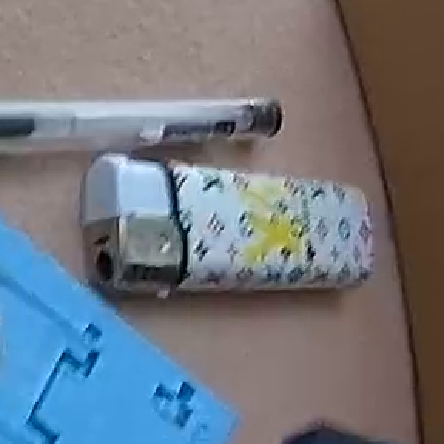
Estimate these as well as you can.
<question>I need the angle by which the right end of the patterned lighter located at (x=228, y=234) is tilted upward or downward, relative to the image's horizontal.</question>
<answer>2° down</answer>
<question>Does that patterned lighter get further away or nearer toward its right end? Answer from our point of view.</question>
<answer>Further away</answer>
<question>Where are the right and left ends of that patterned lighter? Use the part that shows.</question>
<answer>(x=375, y=236) and (x=78, y=228)</answer>
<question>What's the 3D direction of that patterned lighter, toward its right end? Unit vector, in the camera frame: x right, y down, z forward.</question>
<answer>x=0.68, y=0.04, z=0.73</answer>
